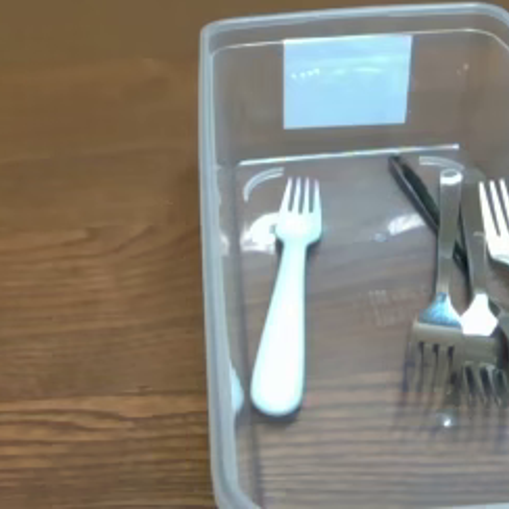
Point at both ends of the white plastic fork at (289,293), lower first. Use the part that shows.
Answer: (274,416) and (304,178)
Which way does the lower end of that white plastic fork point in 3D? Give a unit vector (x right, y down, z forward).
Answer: [-0.13, 0.66, -0.74]
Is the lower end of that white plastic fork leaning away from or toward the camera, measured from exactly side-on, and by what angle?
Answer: toward by 47 deg
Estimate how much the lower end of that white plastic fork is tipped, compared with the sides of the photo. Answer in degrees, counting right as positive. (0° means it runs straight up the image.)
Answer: -7
